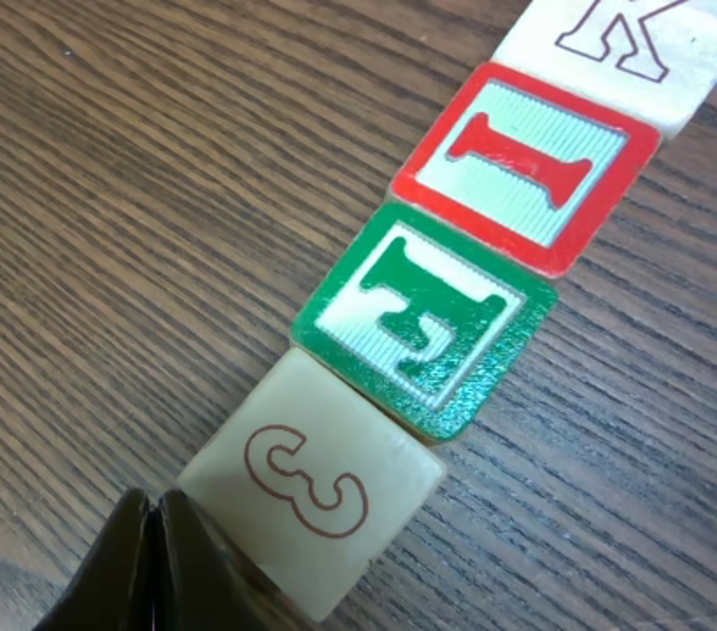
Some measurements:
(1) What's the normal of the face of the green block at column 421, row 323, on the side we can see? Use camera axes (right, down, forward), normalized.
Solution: (0.06, -0.27, -0.96)
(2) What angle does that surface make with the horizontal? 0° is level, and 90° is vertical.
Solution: 1 deg
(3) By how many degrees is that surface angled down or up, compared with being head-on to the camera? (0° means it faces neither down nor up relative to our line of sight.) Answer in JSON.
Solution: {"direction": "up", "degrees": 15}
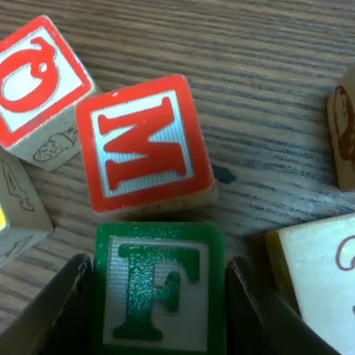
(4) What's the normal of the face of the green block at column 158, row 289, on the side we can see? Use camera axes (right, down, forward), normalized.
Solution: (-0.04, -0.23, -0.97)
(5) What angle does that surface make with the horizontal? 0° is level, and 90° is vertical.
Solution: 5 deg
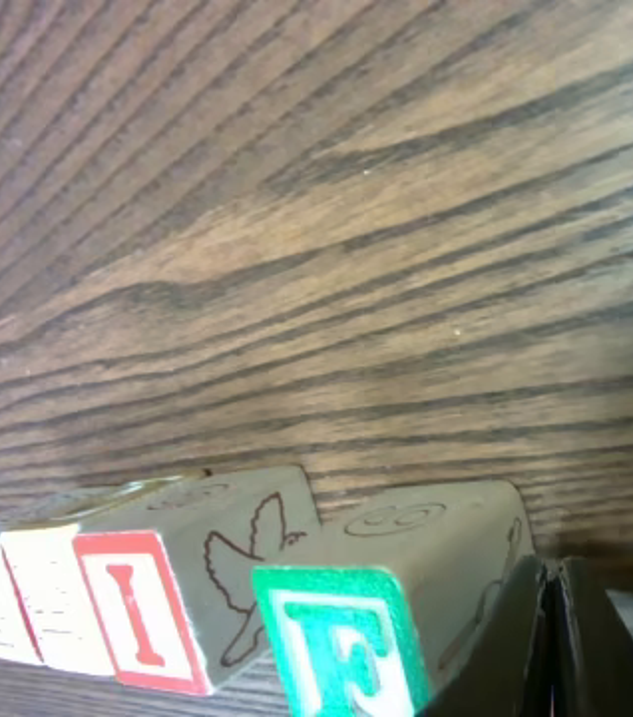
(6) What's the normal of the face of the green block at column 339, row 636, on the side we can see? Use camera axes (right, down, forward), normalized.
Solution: (-0.69, 0.21, -0.69)
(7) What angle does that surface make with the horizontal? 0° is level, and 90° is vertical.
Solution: 2 deg
